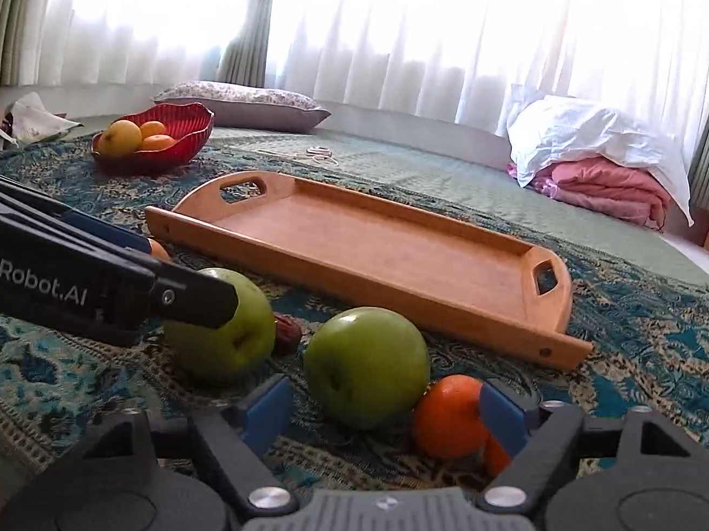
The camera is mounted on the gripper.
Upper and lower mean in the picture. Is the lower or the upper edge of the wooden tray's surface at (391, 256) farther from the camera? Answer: Upper.
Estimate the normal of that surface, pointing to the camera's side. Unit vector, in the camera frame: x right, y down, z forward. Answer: x=0.18, y=-0.91, z=-0.37
